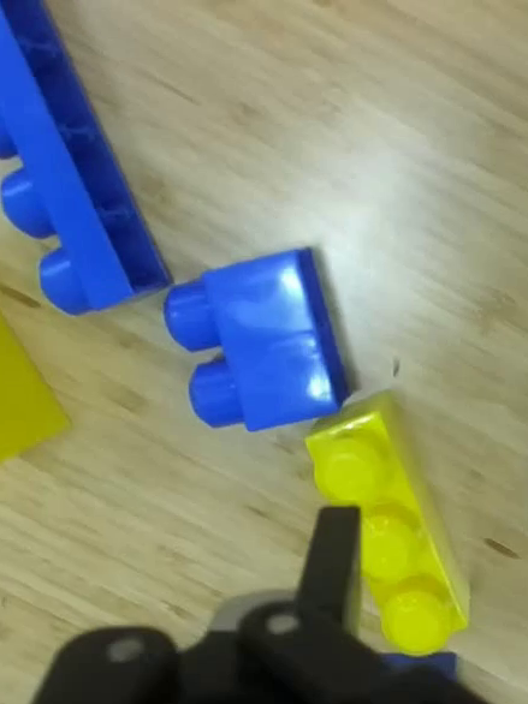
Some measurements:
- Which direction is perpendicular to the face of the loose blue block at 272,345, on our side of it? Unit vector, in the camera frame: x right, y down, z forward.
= x=-0.24, y=0.18, z=-0.95
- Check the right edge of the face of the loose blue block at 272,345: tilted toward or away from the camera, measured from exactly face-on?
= Toward.
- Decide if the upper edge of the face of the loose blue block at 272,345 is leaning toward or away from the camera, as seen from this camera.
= Toward.
